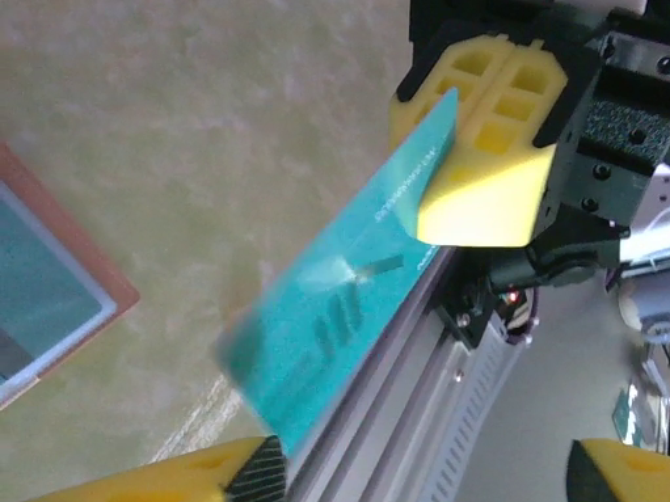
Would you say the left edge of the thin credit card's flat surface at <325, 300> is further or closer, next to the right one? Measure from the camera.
Closer.
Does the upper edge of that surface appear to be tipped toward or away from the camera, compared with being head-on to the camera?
Toward the camera.
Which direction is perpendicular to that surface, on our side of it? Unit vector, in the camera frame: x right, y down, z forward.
(0.81, 0.31, -0.50)
